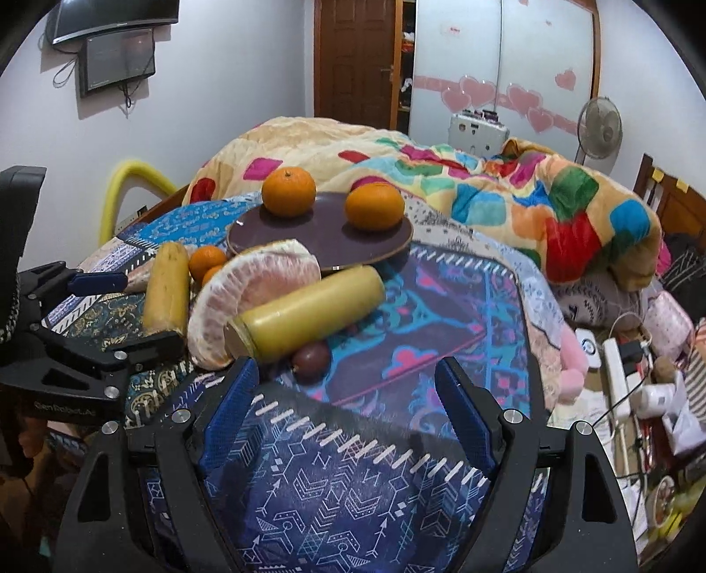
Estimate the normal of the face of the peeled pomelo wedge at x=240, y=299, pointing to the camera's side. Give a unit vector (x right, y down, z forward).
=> (0.36, -0.23, -0.90)
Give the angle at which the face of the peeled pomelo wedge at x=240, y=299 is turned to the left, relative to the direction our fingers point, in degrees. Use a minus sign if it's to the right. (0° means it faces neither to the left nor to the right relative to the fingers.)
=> -22
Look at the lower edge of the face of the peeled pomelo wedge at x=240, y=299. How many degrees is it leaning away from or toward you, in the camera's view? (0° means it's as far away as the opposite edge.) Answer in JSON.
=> {"direction": "toward", "degrees": 11}
